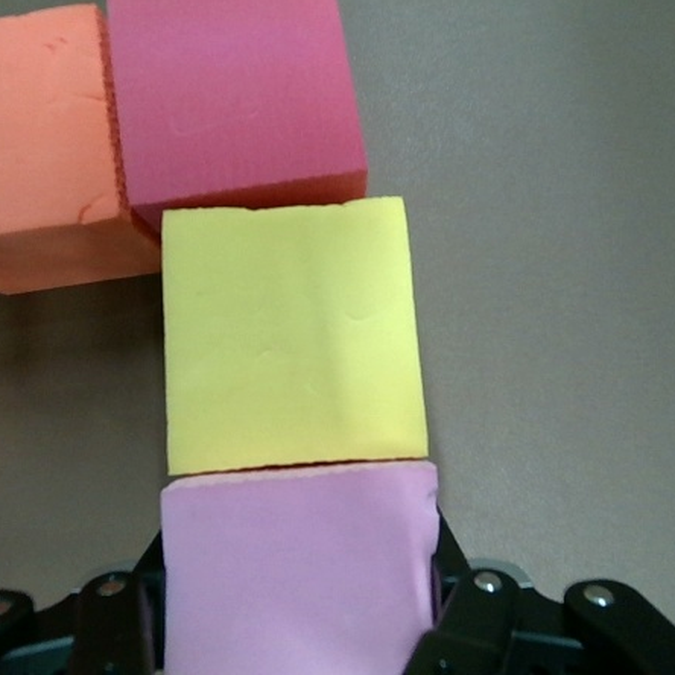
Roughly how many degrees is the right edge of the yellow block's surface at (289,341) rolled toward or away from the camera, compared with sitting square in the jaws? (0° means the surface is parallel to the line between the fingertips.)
away from the camera by 1°
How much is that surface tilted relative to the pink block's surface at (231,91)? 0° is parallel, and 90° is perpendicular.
2°
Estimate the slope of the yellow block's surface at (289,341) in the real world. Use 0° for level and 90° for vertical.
1°
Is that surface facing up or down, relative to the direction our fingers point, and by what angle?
up by 14°
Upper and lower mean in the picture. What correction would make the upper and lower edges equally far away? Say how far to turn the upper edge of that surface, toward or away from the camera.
turn it toward the camera by 4°
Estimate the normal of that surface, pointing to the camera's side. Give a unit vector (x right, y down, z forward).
x=0.00, y=-0.08, z=-1.00
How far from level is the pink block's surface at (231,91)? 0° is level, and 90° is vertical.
1°
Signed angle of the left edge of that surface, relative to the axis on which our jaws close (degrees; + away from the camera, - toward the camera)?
1
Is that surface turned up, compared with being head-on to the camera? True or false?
true
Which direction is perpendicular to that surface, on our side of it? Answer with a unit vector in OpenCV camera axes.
x=-0.02, y=-0.09, z=-1.00
